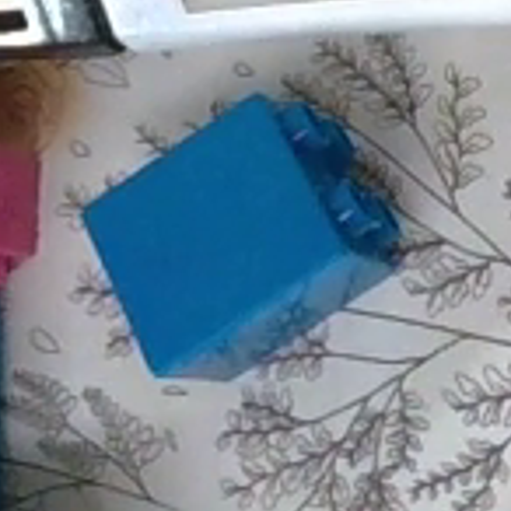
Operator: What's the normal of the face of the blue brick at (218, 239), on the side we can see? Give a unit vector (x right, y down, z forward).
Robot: x=-0.36, y=-0.09, z=-0.93
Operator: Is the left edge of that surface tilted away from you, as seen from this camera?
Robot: yes
